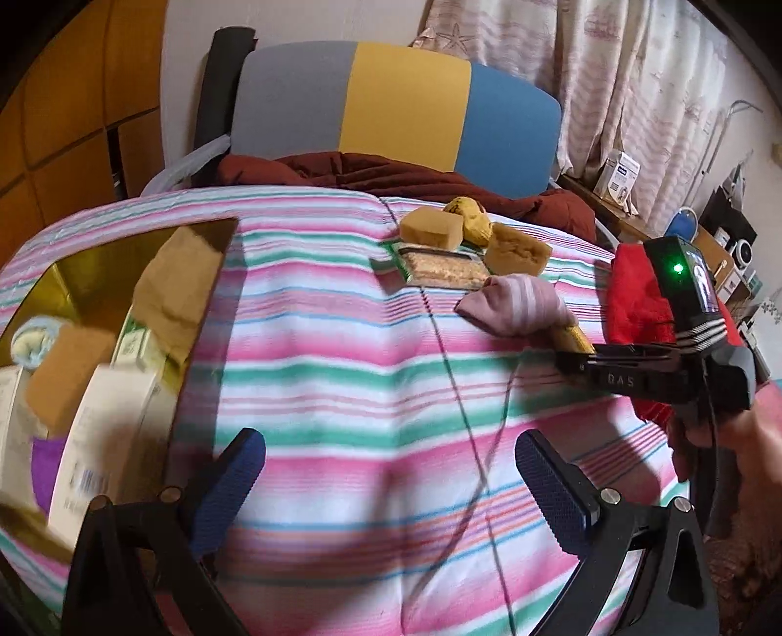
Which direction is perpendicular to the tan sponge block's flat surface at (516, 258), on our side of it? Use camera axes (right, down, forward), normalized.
x=-0.47, y=0.22, z=-0.85
